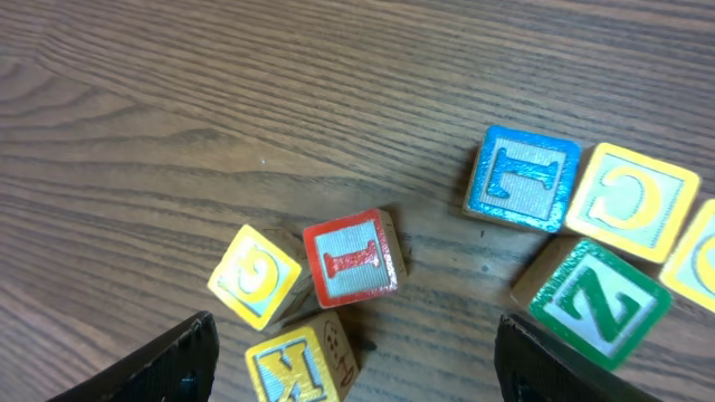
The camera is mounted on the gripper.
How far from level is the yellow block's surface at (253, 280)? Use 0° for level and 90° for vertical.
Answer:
1°
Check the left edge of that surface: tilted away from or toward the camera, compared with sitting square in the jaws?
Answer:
away
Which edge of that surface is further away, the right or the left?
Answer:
left
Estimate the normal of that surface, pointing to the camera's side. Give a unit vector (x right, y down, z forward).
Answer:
(-0.21, -0.09, -0.97)
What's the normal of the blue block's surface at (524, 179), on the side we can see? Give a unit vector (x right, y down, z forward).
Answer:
(-0.23, -0.08, -0.97)
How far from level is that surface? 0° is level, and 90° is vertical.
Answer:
1°
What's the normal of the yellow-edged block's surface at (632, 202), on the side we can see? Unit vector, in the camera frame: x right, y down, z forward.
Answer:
(-0.23, -0.08, -0.97)
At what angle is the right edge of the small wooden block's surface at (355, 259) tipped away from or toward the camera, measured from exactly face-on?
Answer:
toward by 12°
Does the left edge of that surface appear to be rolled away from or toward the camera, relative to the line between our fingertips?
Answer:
away
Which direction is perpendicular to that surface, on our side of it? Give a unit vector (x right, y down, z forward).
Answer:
(-0.21, -0.09, -0.97)
